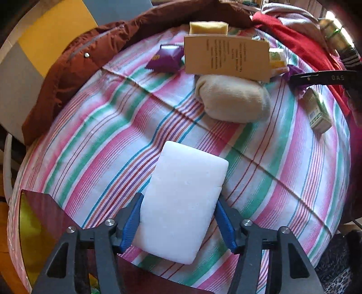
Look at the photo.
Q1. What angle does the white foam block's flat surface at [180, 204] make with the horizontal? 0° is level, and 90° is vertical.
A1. 3 degrees

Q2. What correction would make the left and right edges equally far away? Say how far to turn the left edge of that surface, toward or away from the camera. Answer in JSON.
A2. {"turn": "toward", "degrees": 2}

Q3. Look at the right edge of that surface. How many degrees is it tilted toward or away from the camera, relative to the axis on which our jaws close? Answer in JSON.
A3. {"direction": "toward", "degrees": 4}

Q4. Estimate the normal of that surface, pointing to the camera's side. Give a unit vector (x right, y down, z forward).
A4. x=-0.03, y=-0.34, z=-0.94

